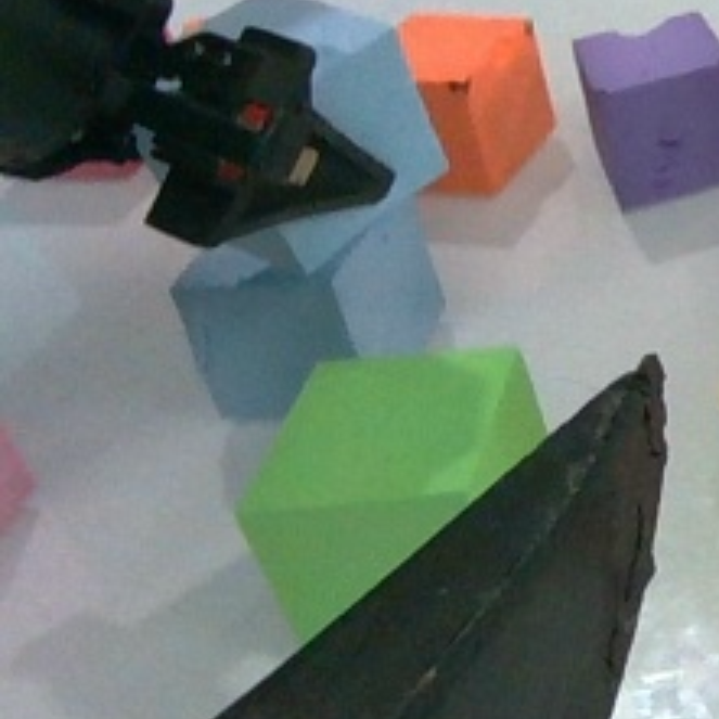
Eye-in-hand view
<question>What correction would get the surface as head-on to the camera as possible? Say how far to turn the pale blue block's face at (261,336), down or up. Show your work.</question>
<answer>Normal (right, down, forward): x=-0.32, y=0.67, z=-0.67
Result: Turn it up by 45°.</answer>
